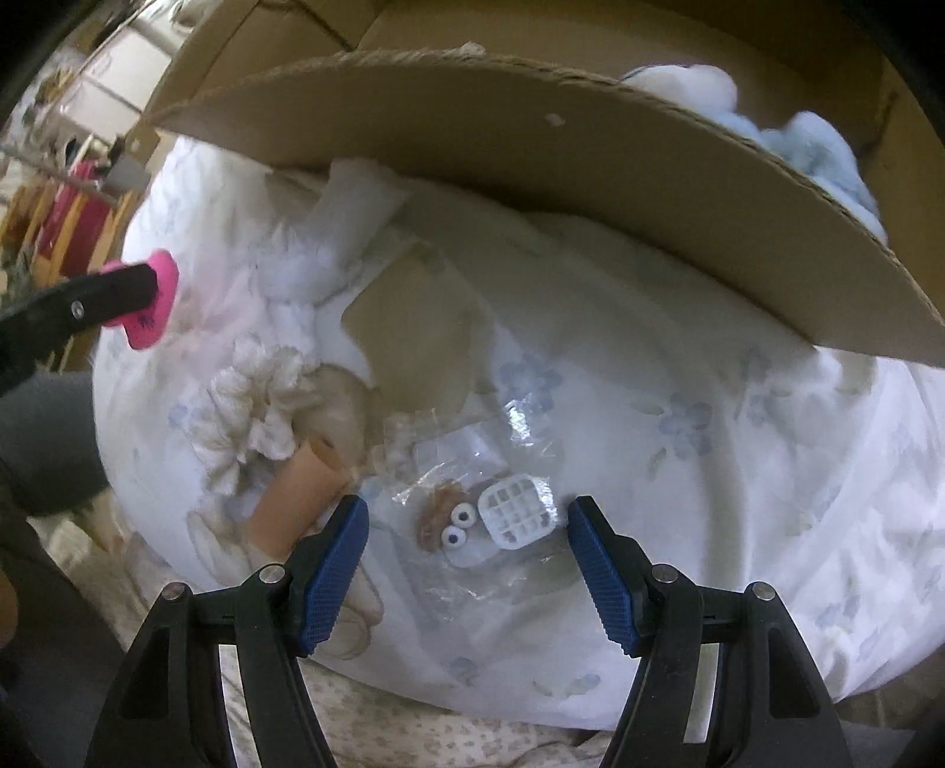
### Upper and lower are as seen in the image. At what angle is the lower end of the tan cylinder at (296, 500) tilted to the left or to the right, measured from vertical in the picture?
38 deg left

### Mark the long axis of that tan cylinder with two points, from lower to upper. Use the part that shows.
(258, 550) and (336, 450)

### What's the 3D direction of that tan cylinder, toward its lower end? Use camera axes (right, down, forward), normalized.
x=-0.68, y=0.73, z=0.00

